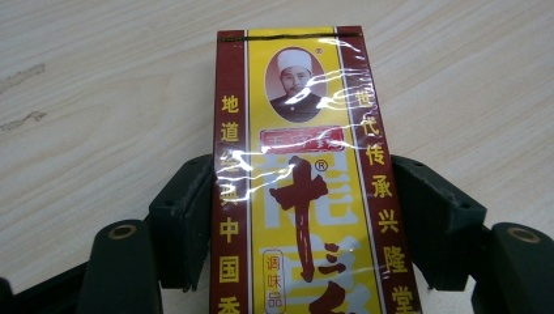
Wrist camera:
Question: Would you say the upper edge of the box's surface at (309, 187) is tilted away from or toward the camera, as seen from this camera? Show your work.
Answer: Normal (right, down, forward): (0.00, -0.33, -0.94)
Result: Away

